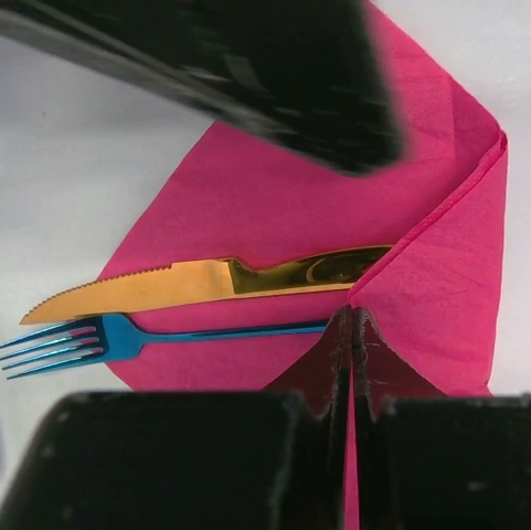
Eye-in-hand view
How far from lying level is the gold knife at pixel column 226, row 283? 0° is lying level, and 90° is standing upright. 1°
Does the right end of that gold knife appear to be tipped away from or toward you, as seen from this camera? toward
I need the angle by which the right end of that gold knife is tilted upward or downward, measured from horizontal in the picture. 6° up
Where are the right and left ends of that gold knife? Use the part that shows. column 392, row 265 and column 19, row 306
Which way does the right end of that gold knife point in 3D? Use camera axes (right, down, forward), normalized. [0.93, -0.11, -0.35]
